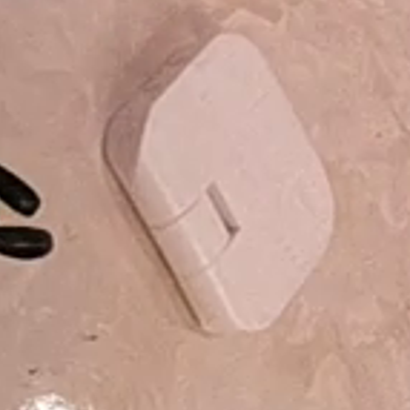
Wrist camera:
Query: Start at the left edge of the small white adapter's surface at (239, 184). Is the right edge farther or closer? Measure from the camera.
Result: Farther.
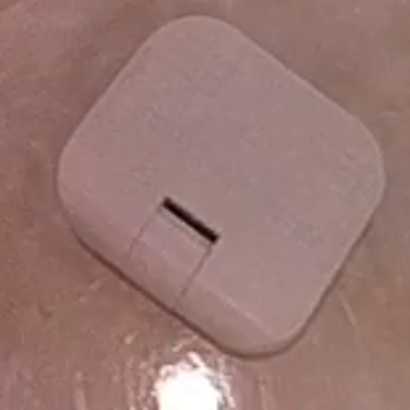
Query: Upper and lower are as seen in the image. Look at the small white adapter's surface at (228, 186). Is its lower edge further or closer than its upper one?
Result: Closer.
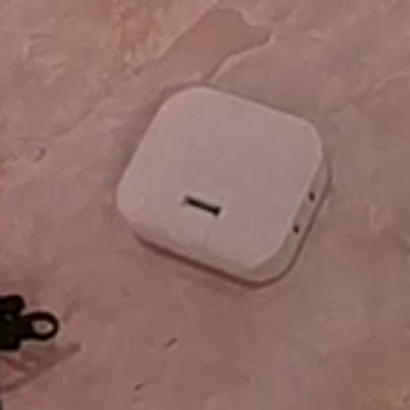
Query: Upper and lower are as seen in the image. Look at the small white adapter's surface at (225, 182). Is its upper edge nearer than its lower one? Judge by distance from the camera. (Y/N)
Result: N
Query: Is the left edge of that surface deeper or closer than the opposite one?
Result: Deeper.
